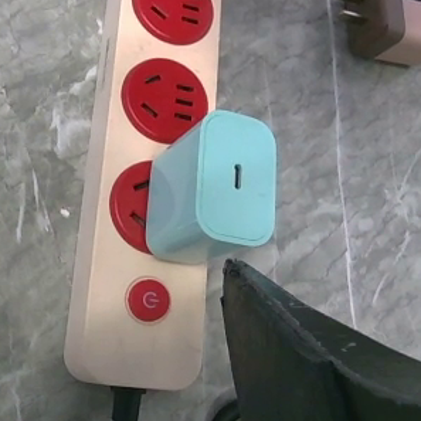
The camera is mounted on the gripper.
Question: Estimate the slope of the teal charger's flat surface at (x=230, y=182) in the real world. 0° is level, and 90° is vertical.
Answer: 4°.

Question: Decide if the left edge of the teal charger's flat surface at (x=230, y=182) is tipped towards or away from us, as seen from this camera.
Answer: Towards.

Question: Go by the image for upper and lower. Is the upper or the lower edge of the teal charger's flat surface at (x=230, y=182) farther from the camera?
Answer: Upper.

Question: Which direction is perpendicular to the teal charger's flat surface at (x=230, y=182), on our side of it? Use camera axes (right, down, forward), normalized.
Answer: x=0.49, y=-0.17, z=-0.86

